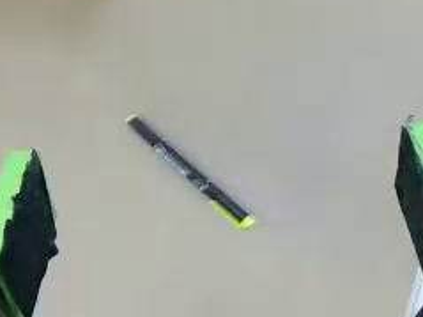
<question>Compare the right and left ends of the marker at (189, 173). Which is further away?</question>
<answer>left</answer>
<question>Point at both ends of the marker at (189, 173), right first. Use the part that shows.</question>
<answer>(251, 226) and (129, 118)</answer>
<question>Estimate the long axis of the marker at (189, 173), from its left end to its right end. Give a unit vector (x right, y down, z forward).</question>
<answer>x=0.74, y=0.65, z=-0.17</answer>
